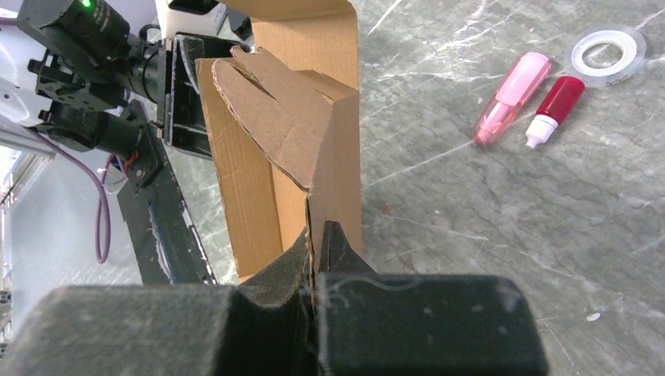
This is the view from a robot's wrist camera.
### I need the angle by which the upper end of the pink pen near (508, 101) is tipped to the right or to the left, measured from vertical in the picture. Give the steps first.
Ends: upper (542, 55); lower (477, 143)
Result: to the right by 36°

